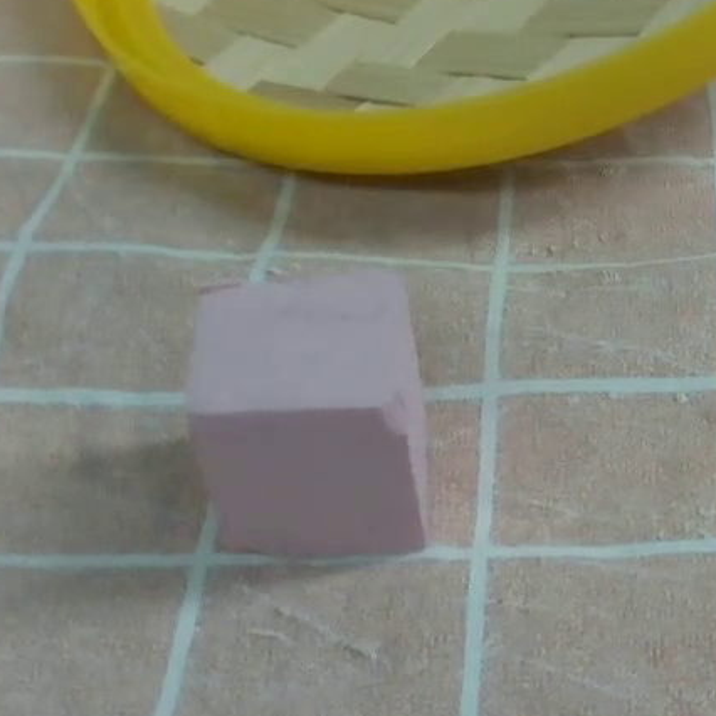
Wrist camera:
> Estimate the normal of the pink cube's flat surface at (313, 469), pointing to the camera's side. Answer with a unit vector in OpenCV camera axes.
(-0.08, 0.64, -0.76)
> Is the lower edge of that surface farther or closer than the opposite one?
Farther.
